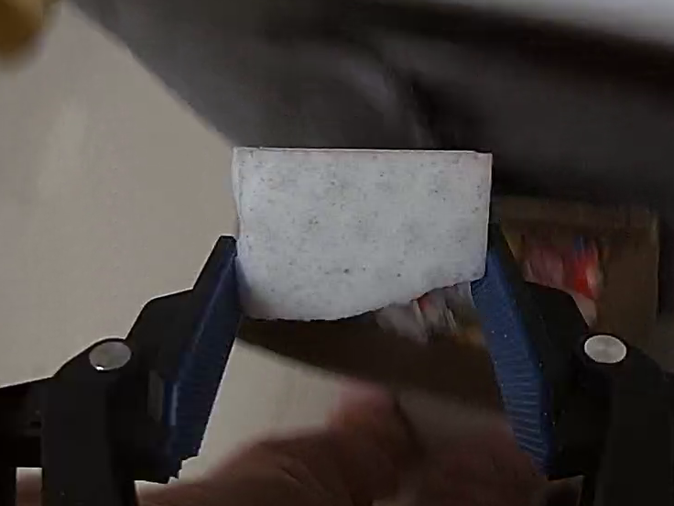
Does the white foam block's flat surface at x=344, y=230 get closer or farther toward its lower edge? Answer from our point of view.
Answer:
Farther
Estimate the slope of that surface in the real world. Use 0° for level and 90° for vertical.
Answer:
27 degrees
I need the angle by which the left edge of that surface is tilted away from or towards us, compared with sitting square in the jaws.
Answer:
2 degrees away
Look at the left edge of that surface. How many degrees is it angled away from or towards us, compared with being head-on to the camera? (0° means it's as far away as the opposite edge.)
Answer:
3 degrees away
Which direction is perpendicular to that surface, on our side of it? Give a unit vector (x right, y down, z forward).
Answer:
x=-0.07, y=0.32, z=-0.94
